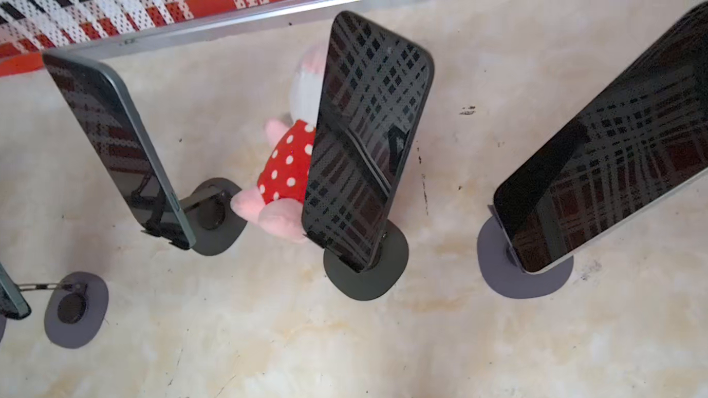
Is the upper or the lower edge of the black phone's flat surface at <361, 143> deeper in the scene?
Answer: Lower
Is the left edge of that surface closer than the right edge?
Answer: No
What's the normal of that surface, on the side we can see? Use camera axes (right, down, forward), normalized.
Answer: x=-0.59, y=0.25, z=-0.77
